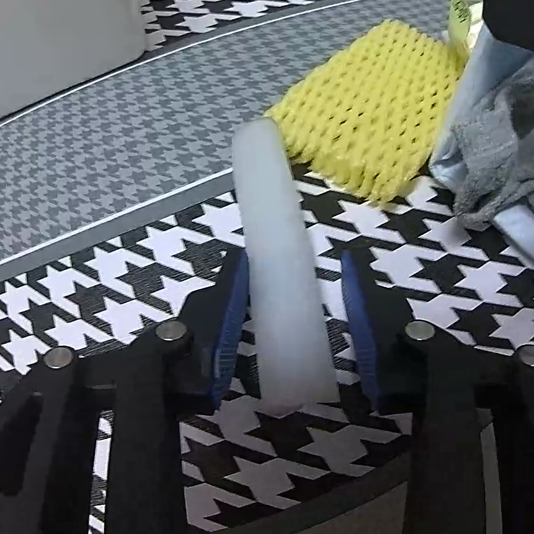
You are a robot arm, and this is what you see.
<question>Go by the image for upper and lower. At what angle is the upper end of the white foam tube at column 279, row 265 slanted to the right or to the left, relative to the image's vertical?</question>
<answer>Left by 9 degrees</answer>
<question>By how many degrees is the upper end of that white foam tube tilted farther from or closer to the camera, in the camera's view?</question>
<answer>Farther by 24 degrees</answer>
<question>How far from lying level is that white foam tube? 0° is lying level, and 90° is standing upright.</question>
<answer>3 degrees</answer>
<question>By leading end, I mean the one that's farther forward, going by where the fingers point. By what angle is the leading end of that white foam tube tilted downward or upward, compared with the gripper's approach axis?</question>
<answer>Up by 38 degrees</answer>
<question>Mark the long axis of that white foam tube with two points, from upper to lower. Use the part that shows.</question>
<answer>column 257, row 119 and column 303, row 409</answer>
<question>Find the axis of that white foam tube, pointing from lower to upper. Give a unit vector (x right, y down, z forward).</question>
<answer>(-0.13, -0.93, 0.36)</answer>
